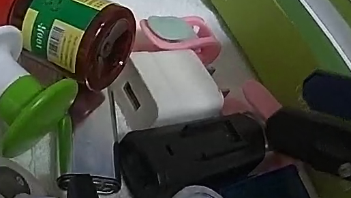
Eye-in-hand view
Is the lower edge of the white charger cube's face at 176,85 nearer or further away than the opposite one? nearer
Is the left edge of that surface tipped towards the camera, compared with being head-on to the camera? yep
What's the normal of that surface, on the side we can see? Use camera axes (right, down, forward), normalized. (0.51, -0.60, -0.62)
